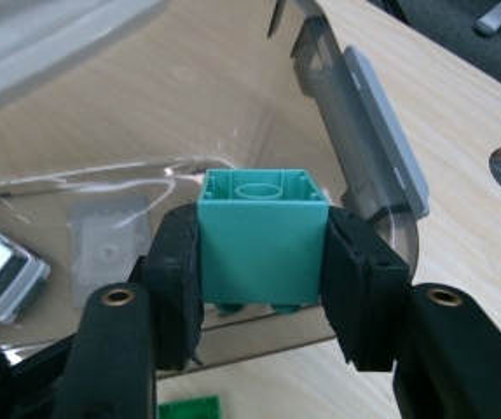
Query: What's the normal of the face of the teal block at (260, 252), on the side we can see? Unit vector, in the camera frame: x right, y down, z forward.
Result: x=0.04, y=0.19, z=-0.98
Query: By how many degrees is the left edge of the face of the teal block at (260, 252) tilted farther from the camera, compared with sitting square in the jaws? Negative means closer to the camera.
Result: 2
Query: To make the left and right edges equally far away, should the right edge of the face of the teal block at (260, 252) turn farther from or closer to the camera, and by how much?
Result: turn it closer to the camera by 4 degrees
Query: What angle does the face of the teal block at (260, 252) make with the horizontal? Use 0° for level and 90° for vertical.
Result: 37 degrees
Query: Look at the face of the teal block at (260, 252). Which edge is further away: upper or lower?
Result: lower
